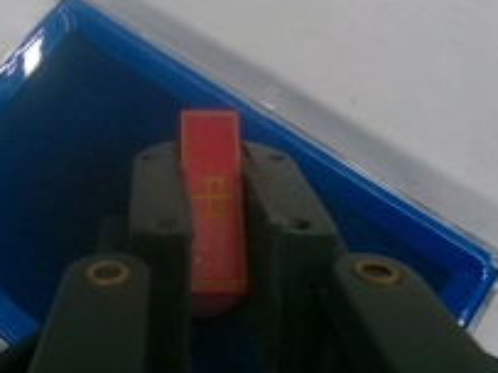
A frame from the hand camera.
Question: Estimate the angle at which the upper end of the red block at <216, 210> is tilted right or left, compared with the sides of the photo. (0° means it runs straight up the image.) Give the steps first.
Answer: Ends: upper <208, 109>; lower <224, 315>
Result: Left by 4°

